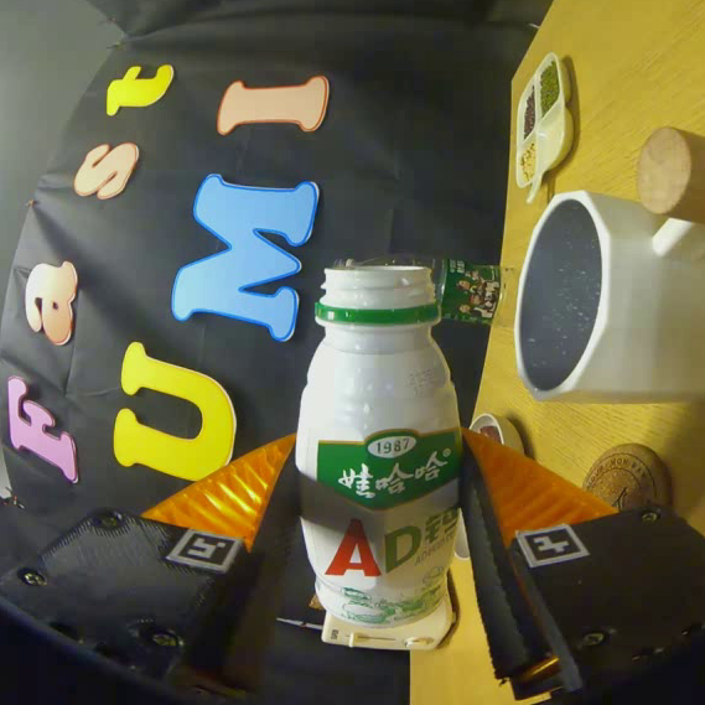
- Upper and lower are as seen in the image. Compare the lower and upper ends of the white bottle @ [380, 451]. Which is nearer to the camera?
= the upper end
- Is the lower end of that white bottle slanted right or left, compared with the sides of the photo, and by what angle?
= 0 deg
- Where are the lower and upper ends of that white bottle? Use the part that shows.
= [380, 627] and [381, 266]
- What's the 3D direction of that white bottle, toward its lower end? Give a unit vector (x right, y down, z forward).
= (-0.01, 1.00, 0.09)
